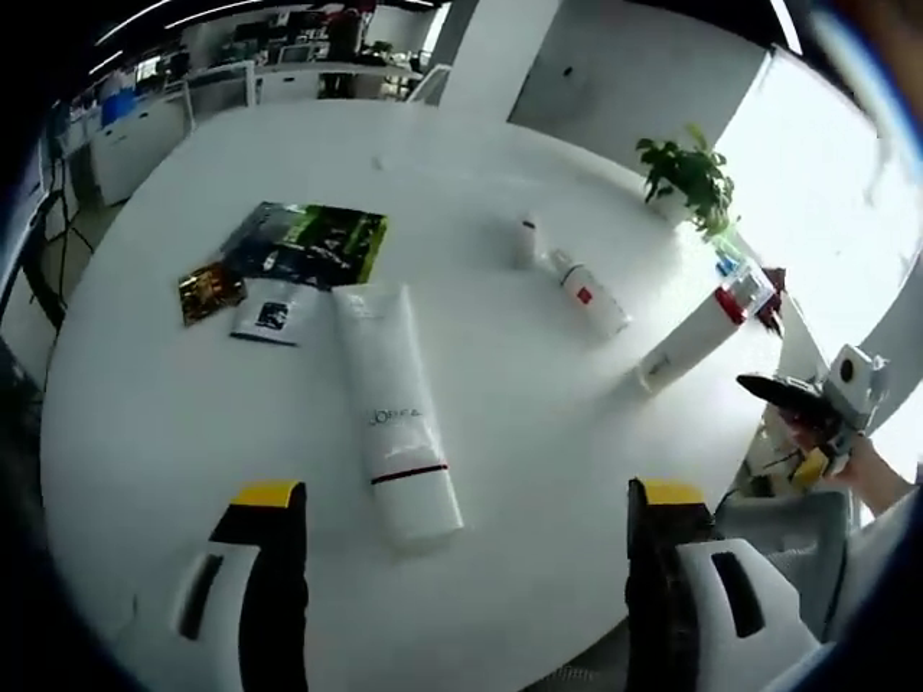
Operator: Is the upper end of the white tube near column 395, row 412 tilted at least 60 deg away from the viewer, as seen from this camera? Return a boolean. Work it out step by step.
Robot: Ends: upper column 376, row 282; lower column 424, row 540
Axis, lower to upper (right, down, forward): x=-0.27, y=-0.74, z=0.61
Result: false
